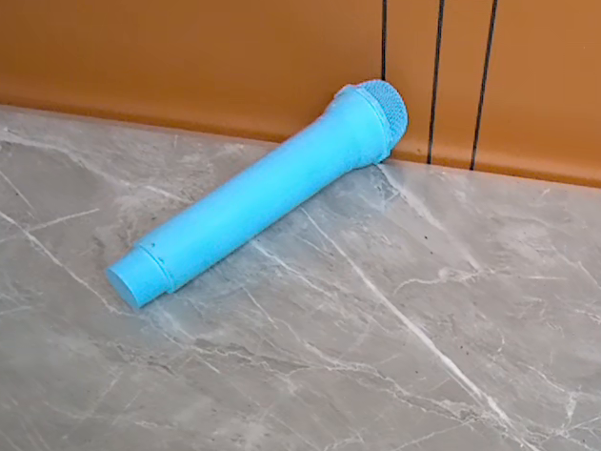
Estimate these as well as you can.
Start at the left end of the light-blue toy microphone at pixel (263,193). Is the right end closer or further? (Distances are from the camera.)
Further.
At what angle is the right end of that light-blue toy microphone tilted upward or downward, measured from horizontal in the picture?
36 deg upward.
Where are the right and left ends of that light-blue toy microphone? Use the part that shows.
(400,95) and (120,295)
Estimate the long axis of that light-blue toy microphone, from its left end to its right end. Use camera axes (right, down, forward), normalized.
[0.71, -0.53, 0.47]
